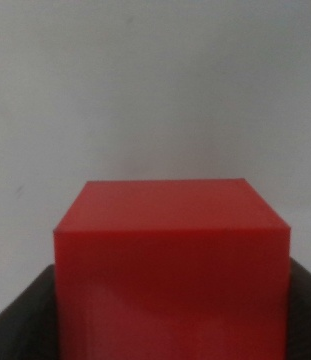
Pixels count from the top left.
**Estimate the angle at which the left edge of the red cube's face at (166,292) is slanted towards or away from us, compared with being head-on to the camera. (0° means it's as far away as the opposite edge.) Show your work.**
Normal (right, down, forward): [0.03, 0.12, -0.99]
Result: 3 degrees towards

